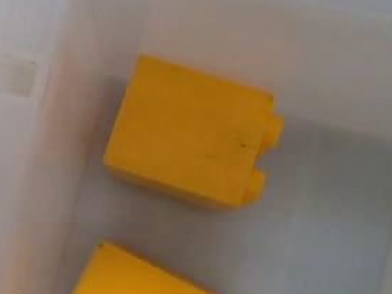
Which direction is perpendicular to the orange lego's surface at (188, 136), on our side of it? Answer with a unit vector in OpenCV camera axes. x=0.09, y=-0.15, z=-0.99
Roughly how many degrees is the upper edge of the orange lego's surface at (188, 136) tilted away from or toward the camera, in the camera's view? 10 deg away
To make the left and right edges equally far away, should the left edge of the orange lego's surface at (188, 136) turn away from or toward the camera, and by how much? Turn it 5 deg away from the camera
